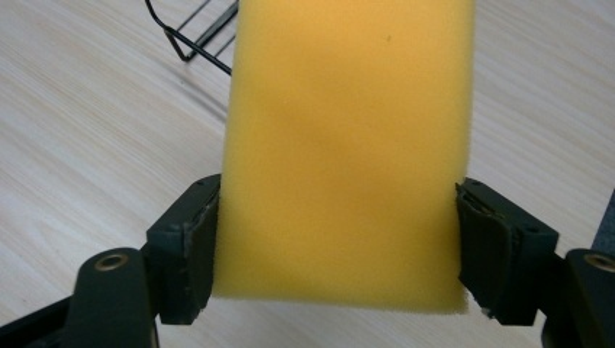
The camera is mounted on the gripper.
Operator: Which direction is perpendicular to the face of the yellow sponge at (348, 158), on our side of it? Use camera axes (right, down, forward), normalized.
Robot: [0.01, -0.05, -1.00]
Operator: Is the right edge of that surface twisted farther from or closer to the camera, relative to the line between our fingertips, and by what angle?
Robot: 0°.
